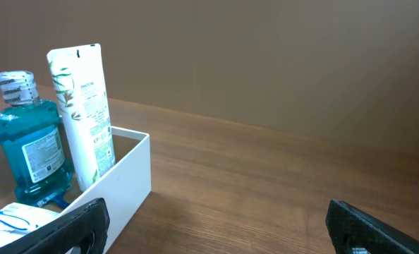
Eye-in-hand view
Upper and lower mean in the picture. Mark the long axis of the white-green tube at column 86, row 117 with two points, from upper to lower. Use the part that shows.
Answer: column 74, row 42 and column 98, row 187
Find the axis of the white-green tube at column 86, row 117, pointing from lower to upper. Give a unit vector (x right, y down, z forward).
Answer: x=0.04, y=-0.93, z=-0.36
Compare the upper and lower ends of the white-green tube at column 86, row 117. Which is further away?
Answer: lower
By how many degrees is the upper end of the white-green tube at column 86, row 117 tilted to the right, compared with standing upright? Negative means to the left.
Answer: -1
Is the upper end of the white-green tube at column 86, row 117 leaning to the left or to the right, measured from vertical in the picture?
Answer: left
